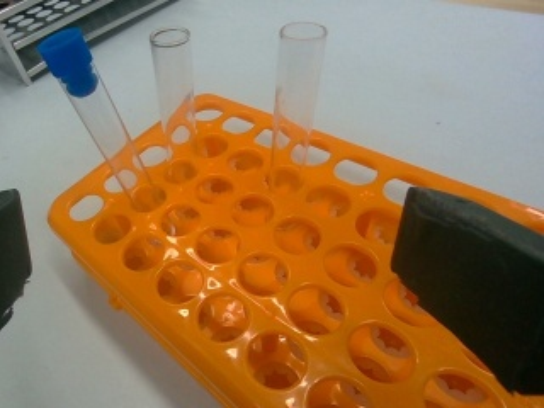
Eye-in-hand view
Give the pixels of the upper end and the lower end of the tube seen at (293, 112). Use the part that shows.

(303, 22) and (284, 192)

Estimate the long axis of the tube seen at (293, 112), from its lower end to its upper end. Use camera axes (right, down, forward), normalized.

(0.05, -0.63, -0.78)

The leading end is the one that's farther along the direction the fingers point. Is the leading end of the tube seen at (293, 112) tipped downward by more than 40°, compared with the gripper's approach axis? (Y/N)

Y

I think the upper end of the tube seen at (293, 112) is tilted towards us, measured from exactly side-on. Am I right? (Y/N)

Y

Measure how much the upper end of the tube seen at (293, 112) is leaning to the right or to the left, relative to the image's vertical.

right by 6°

